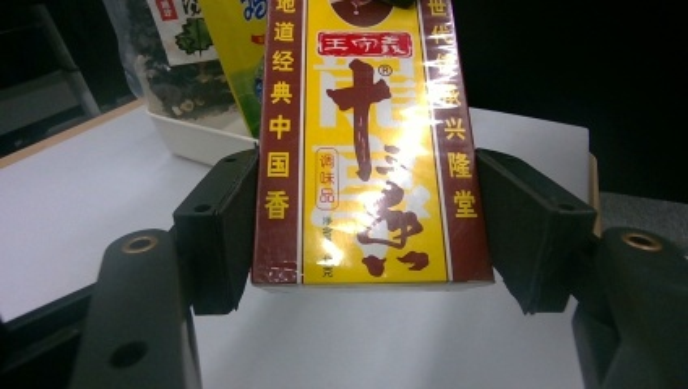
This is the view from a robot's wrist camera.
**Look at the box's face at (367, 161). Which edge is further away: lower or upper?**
Upper.

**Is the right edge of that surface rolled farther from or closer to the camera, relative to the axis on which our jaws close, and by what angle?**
Farther by 3°.

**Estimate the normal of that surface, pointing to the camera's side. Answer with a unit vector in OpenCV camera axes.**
[0.05, -0.33, -0.94]

